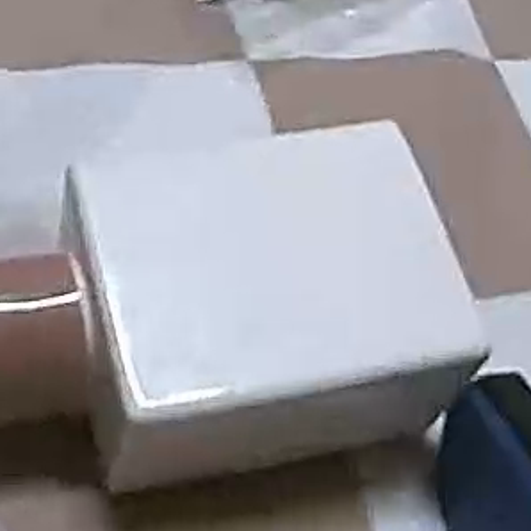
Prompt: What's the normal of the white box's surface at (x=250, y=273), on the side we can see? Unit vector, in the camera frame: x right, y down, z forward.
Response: x=0.23, y=-0.48, z=-0.85

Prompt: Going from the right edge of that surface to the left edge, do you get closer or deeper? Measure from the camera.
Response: Closer

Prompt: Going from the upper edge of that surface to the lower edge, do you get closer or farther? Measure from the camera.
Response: Closer

